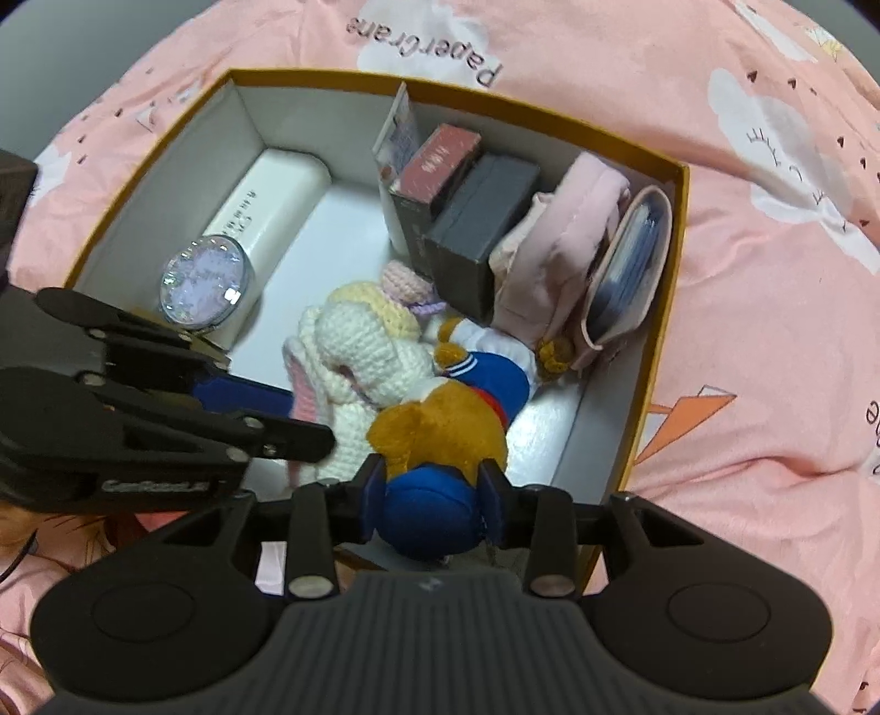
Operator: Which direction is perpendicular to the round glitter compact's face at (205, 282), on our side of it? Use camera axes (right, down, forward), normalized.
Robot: [0.11, -0.34, -0.93]
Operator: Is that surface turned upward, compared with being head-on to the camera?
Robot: Yes
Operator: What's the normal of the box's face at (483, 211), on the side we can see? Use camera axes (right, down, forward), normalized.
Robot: [-0.10, -0.27, -0.96]
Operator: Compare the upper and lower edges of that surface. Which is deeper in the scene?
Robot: The upper edge
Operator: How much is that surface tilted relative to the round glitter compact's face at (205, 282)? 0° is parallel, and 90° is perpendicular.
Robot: 13 degrees
